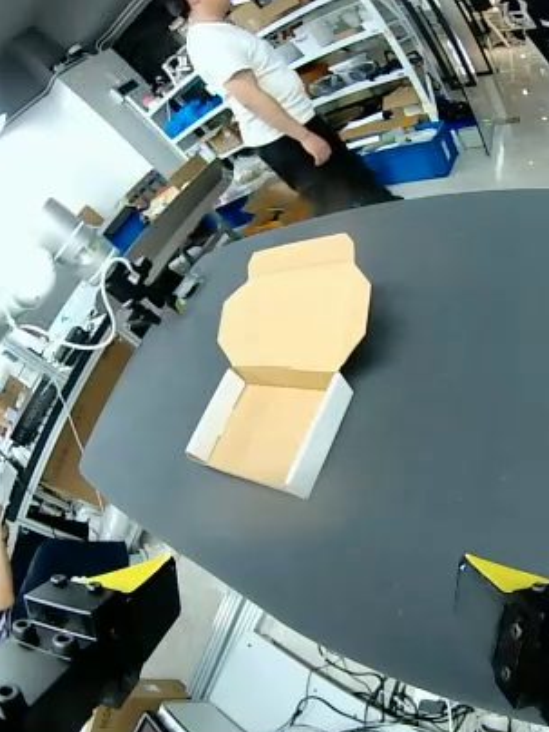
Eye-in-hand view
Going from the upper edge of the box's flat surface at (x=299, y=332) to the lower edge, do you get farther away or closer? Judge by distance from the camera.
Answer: closer
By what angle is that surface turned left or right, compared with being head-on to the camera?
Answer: left by 41 deg
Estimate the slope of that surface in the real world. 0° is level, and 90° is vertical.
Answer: 23 deg
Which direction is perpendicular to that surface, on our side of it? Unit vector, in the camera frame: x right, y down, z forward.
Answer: (-0.68, -0.20, -0.71)
